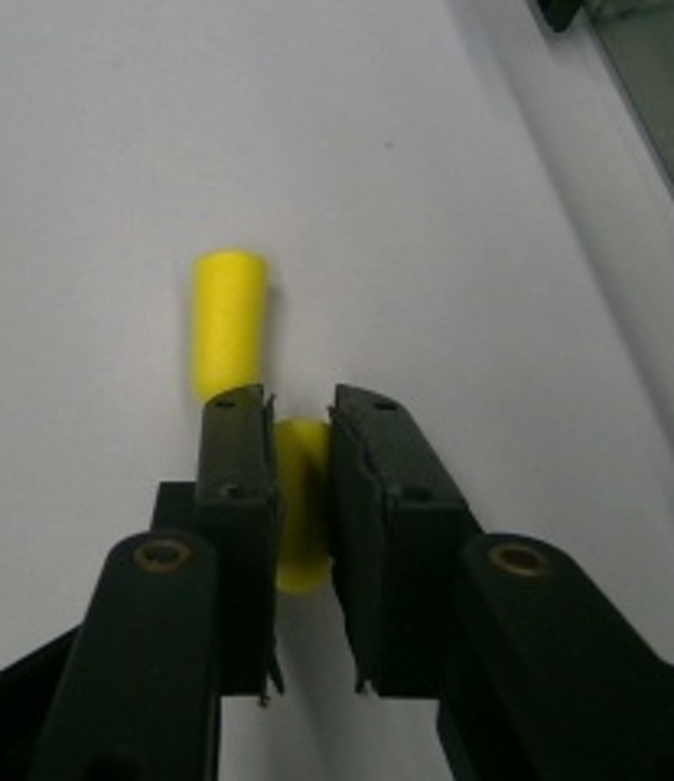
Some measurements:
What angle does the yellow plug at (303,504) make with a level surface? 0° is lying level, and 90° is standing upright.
2 degrees
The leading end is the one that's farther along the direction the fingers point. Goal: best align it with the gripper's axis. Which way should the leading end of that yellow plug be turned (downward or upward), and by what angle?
turn it 55 degrees downward
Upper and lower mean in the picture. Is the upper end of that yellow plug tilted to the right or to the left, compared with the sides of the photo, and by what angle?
0 degrees
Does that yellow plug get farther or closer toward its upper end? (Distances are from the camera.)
farther
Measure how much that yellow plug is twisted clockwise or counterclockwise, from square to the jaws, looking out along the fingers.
2 degrees clockwise
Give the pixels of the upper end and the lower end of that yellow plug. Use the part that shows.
(303,418) and (304,594)
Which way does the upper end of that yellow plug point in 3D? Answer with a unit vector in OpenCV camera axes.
(-0.02, -0.96, 0.29)
